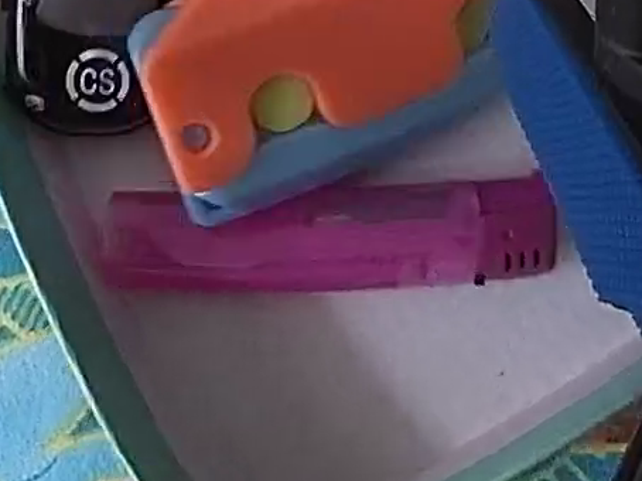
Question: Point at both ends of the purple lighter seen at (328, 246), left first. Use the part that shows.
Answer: (98, 256) and (556, 212)

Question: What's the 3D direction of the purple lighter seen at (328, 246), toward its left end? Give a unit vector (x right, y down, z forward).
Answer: (-1.00, 0.08, 0.02)

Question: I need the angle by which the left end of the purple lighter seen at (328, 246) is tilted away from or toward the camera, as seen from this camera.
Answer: away by 1 degree

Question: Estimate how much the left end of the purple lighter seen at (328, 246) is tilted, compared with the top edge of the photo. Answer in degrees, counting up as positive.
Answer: -5

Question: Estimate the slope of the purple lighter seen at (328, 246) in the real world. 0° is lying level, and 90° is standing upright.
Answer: 0 degrees

